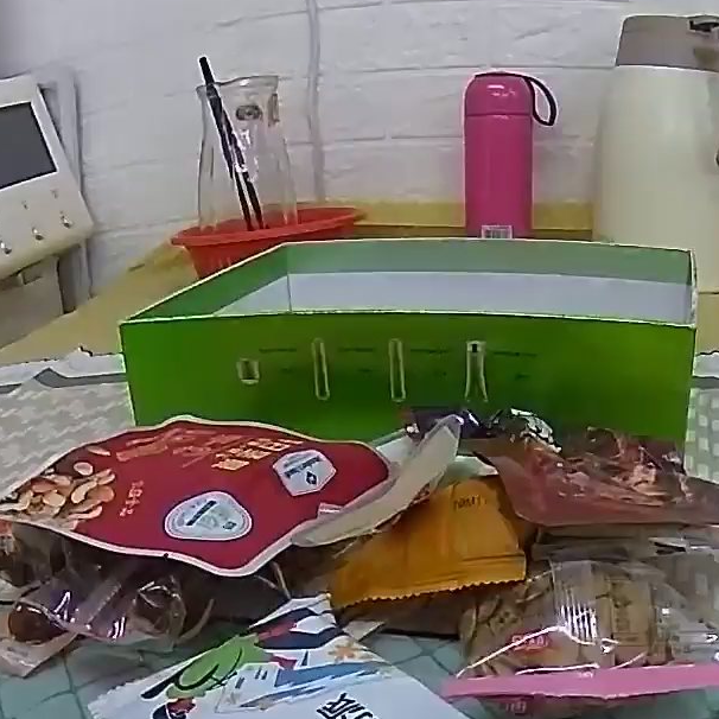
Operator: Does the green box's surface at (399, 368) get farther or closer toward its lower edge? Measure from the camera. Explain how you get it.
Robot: Normal (right, down, forward): [-0.25, 0.29, -0.92]
Result: Farther
